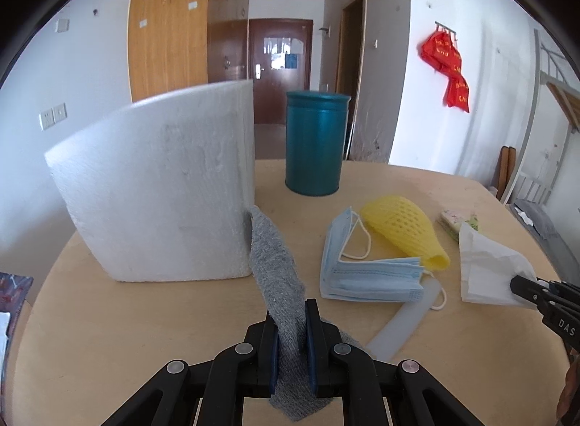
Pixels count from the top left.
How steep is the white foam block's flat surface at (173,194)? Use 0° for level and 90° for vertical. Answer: 89°.
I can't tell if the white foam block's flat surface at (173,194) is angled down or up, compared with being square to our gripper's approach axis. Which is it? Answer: Down.
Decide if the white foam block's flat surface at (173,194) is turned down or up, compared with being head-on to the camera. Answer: Down.
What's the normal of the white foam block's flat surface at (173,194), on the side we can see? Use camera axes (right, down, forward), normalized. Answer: (0.11, 0.59, -0.80)
